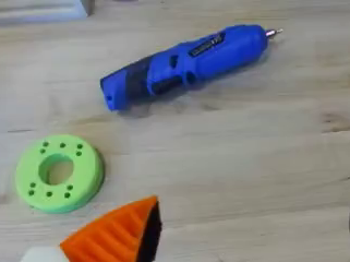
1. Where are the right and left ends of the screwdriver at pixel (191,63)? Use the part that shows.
(278,30) and (102,97)
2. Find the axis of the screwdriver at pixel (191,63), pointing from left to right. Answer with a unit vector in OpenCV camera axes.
[0.93, -0.38, -0.01]
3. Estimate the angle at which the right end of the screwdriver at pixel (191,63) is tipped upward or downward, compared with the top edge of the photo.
21° up
